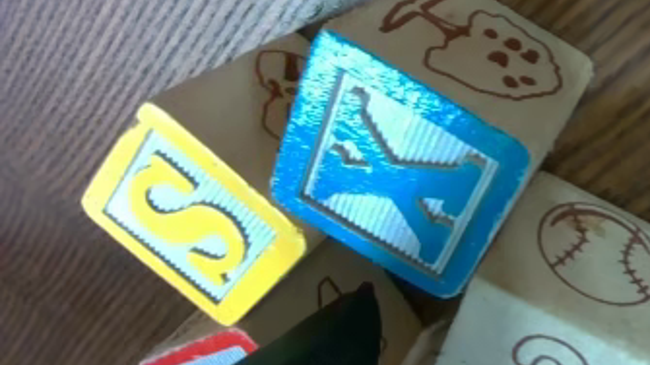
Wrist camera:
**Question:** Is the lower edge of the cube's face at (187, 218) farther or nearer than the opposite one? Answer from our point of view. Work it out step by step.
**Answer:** Normal (right, down, forward): [-0.56, 0.50, -0.66]
Result: Farther

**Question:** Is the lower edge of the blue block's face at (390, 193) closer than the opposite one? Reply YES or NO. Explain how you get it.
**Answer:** Normal (right, down, forward): [-0.55, 0.50, -0.67]
Result: NO

